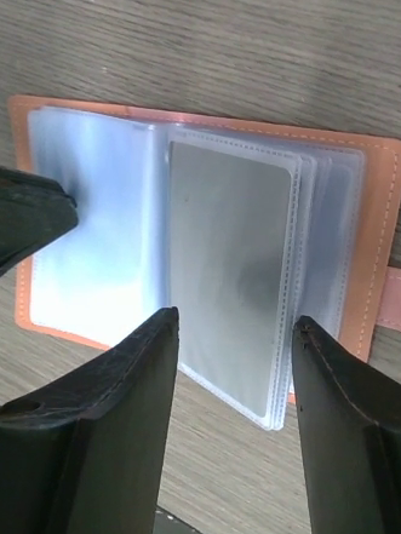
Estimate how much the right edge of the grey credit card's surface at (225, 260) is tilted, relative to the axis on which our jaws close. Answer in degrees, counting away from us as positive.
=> -36
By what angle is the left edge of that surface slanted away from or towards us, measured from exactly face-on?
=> away from us by 39 degrees
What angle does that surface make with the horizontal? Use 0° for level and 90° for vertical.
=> 13 degrees
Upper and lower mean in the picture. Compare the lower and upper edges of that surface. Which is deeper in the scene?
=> the lower edge
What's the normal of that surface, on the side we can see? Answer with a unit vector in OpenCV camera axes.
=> [-0.65, 0.22, -0.73]
